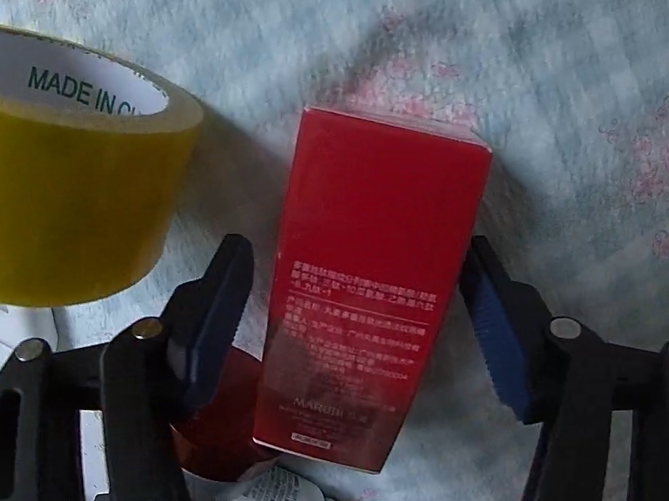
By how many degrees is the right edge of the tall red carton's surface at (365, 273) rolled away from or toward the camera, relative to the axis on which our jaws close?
6 degrees toward

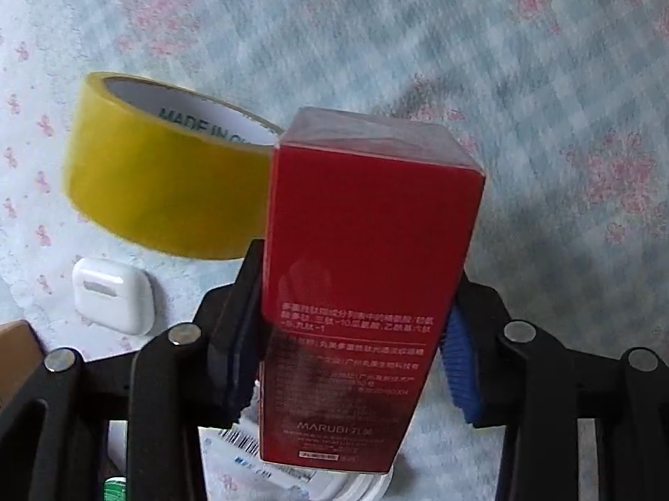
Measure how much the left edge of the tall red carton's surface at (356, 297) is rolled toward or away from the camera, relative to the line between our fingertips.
1 degree away

